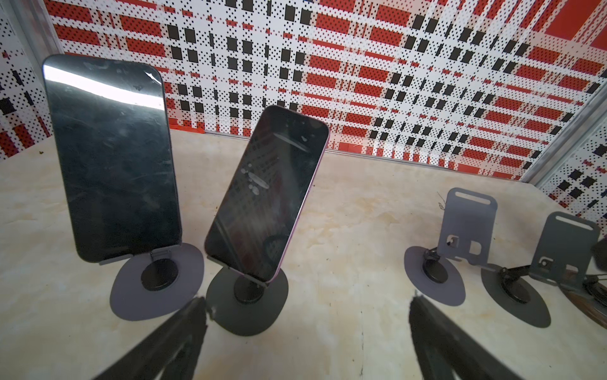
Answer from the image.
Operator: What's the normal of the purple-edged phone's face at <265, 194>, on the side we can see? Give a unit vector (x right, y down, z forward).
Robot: (-0.09, -0.19, -0.98)
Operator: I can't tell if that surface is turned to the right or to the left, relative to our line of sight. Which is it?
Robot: left
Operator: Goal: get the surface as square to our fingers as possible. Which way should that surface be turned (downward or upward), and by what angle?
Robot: turn it 38° down
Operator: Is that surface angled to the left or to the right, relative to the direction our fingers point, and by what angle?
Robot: 6° left
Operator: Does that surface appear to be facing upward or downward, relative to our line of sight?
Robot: up
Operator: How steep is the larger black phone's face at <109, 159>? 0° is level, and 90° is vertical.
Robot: 58°
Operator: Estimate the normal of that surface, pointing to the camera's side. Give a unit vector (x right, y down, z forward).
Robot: (0.41, 0.11, -0.91)
